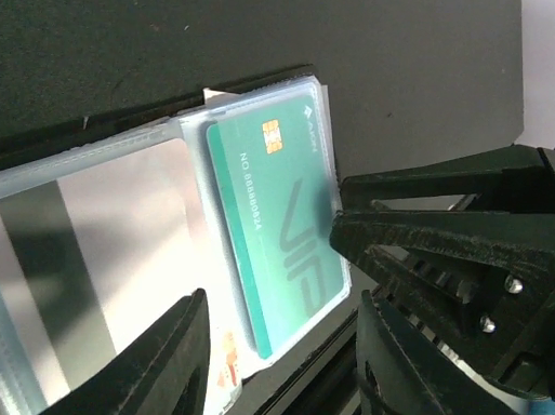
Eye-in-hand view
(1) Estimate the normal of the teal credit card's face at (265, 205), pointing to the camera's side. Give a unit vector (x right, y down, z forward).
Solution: x=0.74, y=0.06, z=-0.67
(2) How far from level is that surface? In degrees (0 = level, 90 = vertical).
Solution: 3°
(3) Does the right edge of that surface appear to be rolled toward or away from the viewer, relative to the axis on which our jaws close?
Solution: away
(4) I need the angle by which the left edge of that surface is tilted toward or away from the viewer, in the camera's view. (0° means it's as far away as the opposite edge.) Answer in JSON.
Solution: {"direction": "toward", "degrees": 46}
